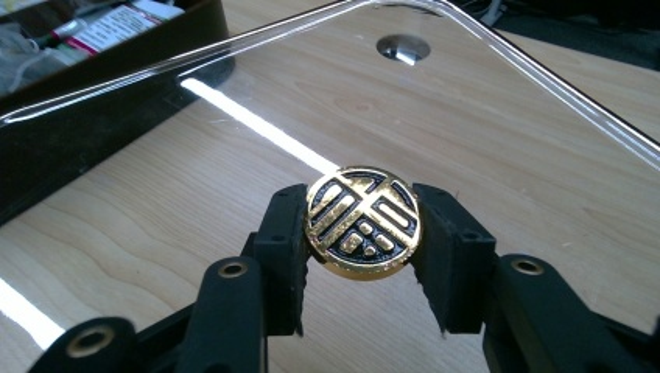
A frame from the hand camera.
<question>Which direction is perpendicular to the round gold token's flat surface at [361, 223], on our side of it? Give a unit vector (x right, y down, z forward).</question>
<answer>x=-0.06, y=-0.54, z=-0.84</answer>
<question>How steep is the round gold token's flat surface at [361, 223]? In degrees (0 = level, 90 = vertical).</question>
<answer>7°</answer>
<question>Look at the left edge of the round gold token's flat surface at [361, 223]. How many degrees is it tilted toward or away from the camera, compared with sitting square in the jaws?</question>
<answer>4° away</answer>
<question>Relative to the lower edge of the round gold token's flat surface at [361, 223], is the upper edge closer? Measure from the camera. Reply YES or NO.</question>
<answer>NO</answer>
